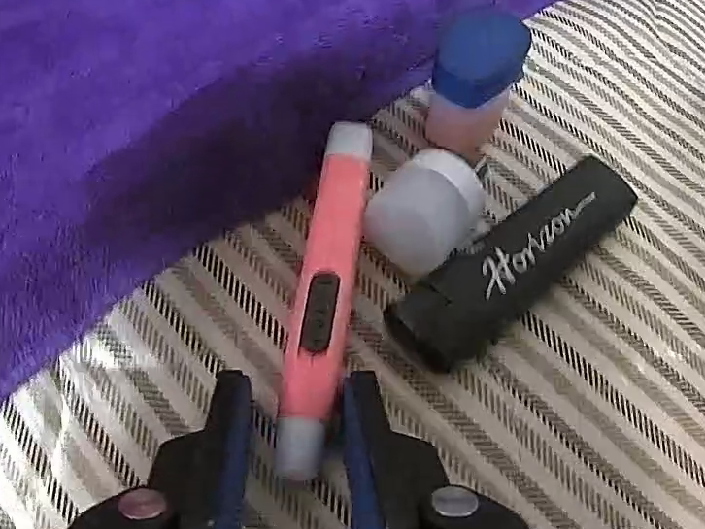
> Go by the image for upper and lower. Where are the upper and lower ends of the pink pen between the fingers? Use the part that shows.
(350, 122) and (292, 480)
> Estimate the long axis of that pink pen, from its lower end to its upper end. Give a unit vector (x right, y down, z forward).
[0.12, -0.89, 0.43]
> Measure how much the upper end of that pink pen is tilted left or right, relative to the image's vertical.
right by 9 degrees
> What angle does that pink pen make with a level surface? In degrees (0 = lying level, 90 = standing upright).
4 degrees
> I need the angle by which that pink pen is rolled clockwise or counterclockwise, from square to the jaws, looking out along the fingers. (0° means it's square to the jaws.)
clockwise by 13 degrees
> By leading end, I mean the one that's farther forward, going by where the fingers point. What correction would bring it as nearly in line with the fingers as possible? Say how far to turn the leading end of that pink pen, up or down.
turn it down by 47 degrees
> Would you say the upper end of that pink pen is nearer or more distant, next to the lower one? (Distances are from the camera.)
more distant
